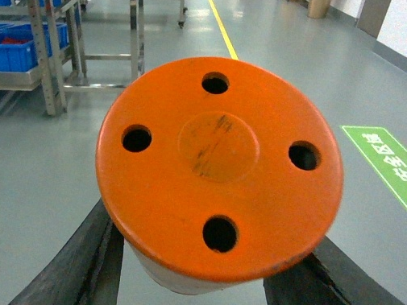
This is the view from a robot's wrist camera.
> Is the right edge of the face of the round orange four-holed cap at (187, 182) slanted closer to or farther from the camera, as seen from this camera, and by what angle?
4 degrees farther from the camera
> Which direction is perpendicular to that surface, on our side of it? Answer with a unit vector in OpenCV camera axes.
(0.11, 0.00, -0.99)
